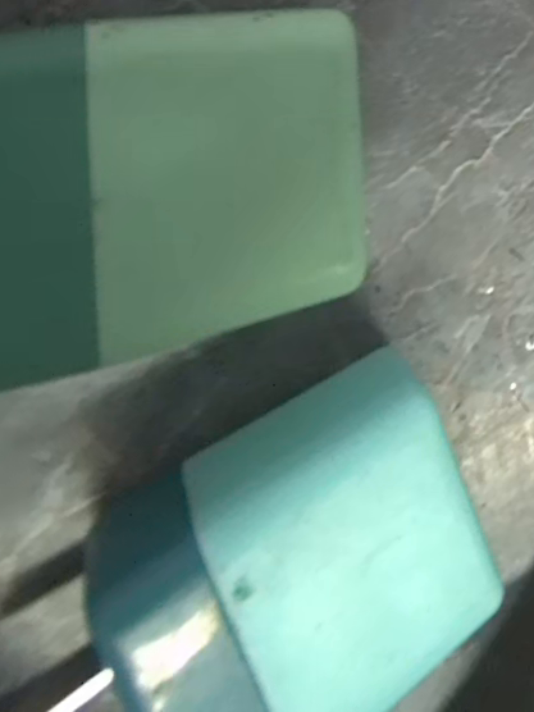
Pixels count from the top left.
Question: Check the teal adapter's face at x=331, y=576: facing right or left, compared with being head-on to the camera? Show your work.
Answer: Normal (right, down, forward): (0.18, 0.27, -0.95)
Result: Right.

